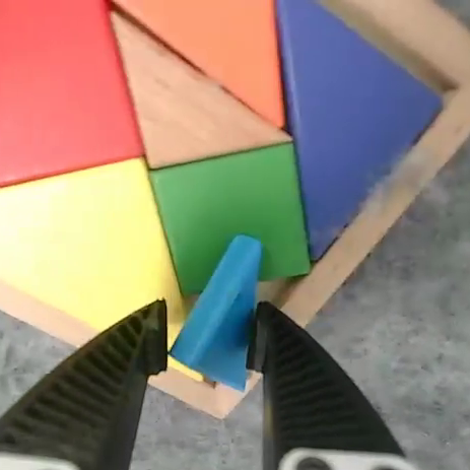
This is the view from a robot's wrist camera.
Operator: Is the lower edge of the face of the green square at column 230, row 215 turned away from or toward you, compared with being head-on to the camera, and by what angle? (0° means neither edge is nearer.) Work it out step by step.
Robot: Normal (right, down, forward): (0.04, 0.33, -0.94)
Result: away from me by 17°
